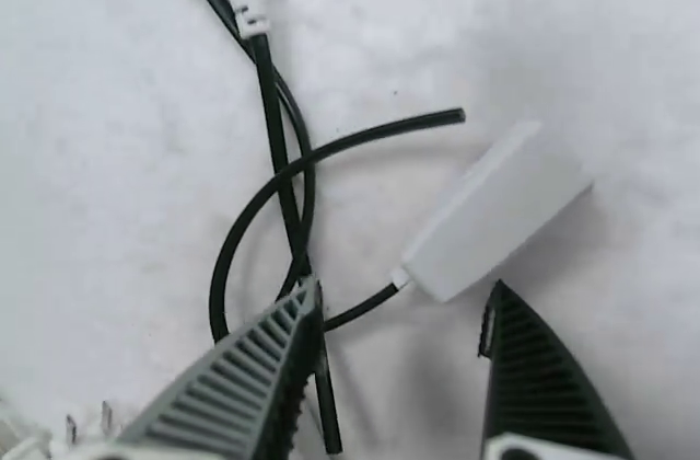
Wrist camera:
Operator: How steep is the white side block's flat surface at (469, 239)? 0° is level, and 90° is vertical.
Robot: 8°
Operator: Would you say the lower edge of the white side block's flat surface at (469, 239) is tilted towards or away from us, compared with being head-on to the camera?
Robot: away
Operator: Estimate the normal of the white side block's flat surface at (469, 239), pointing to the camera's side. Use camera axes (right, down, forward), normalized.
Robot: (-0.13, 0.17, -0.98)
